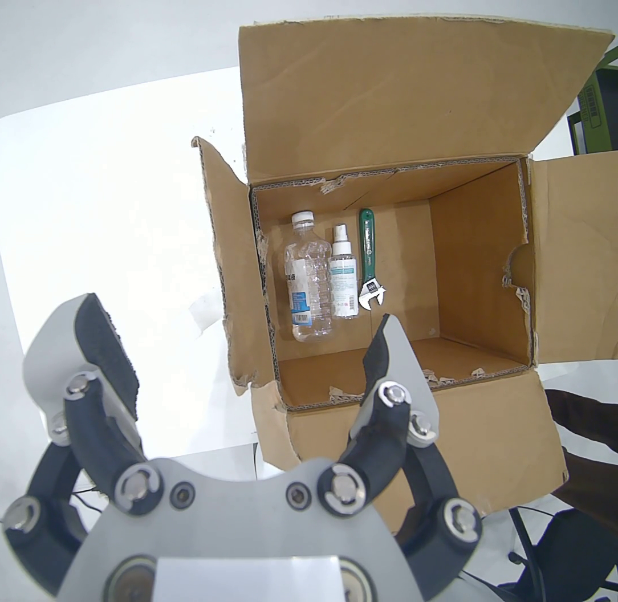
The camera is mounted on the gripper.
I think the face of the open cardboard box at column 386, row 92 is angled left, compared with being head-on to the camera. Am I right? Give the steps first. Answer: Normal (right, down, forward): [0.19, 0.94, -0.29]
Result: no
